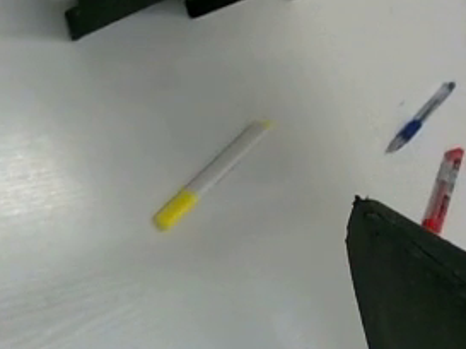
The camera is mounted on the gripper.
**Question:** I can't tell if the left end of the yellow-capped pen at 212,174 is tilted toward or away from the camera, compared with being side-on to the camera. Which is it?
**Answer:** toward the camera

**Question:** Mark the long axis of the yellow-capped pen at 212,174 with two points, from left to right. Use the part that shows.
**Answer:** 158,227 and 267,121

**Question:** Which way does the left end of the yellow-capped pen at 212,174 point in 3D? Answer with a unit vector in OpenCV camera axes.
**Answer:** x=-0.55, y=0.55, z=-0.62

